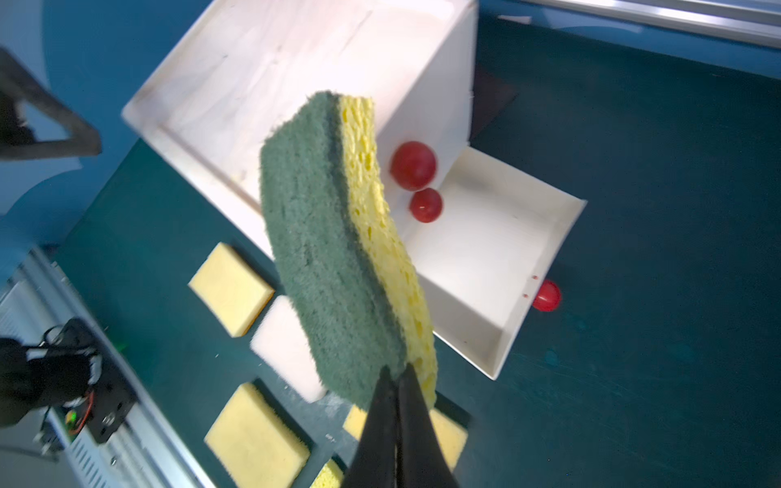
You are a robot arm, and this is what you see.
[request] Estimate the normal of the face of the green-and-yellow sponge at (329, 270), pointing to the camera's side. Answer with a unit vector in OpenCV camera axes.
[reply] (-0.55, 0.13, -0.82)
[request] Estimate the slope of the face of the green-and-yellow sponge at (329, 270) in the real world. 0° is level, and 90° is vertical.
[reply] 30 deg.
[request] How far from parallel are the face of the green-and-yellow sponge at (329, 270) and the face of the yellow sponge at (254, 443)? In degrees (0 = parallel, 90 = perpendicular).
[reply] 29 deg.
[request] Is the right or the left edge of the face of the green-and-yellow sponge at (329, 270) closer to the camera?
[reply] Right.
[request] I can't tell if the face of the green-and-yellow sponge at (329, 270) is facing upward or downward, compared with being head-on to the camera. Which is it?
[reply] Down.
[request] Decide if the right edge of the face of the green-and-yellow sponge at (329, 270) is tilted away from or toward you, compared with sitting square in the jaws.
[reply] Toward.
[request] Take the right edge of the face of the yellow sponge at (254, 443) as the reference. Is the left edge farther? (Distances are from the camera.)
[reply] Yes.
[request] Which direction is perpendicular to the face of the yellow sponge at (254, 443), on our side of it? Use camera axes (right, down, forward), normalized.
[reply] (-0.25, -0.26, -0.93)
